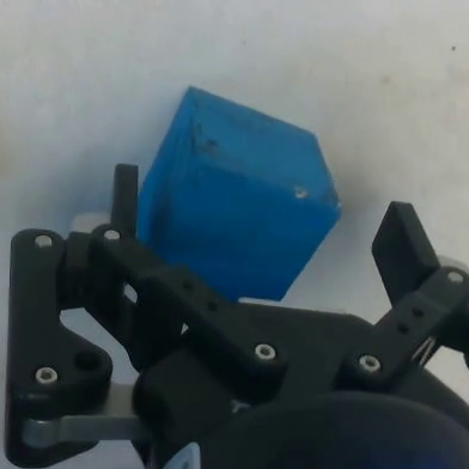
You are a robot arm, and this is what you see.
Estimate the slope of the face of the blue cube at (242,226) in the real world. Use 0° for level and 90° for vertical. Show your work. Normal (right, down, forward): (0.12, 0.58, -0.80)
Up: (0.11, 0.59, -0.80)
Result: 1 degree.
